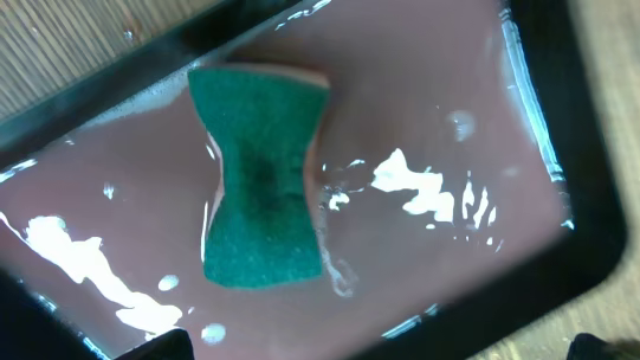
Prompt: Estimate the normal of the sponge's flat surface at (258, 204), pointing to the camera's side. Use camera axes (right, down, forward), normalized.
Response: x=0.26, y=0.21, z=-0.94

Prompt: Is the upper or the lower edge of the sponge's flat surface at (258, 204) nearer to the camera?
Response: The upper edge.

